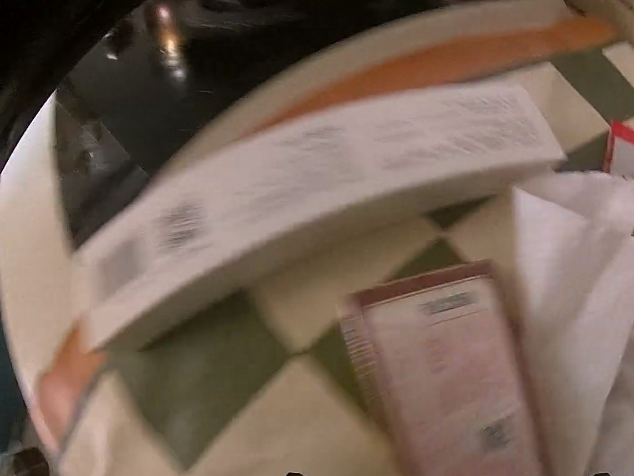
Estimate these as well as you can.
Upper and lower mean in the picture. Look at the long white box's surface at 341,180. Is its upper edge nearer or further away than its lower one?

further away

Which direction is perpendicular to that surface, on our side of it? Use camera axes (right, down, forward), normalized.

x=-0.12, y=-0.33, z=-0.94

